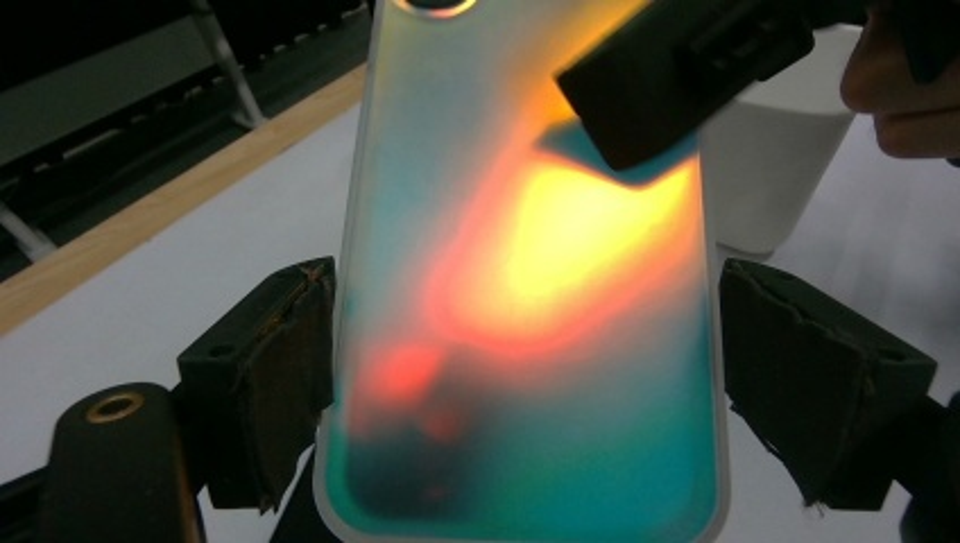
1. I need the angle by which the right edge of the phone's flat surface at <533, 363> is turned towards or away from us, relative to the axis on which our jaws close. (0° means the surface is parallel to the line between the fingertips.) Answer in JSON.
{"direction": "none", "degrees": 0}
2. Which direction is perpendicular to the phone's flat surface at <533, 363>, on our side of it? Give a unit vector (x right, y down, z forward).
[-0.01, -0.14, -0.99]
